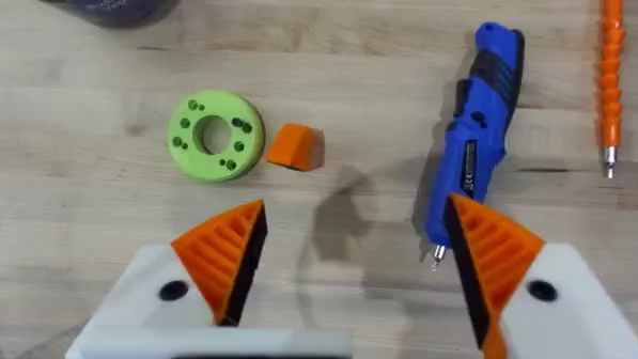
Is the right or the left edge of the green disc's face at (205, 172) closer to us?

right

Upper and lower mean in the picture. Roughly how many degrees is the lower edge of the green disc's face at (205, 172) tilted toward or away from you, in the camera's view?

3° toward

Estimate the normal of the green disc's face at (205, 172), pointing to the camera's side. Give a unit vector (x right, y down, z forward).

x=-0.13, y=-0.04, z=-0.99

